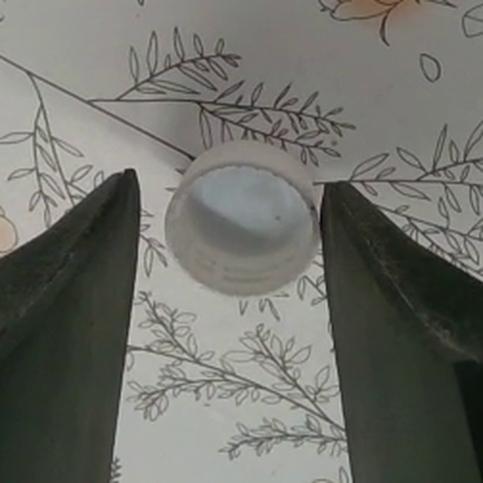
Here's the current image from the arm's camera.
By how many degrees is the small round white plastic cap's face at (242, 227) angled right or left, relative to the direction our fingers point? right by 1 deg
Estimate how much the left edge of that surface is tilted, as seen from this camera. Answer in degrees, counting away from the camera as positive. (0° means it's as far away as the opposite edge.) -1
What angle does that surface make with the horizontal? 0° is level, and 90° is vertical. 6 deg
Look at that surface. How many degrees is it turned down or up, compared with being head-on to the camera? down by 24 deg
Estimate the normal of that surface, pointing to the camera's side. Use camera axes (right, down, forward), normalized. [0.02, 0.42, -0.91]
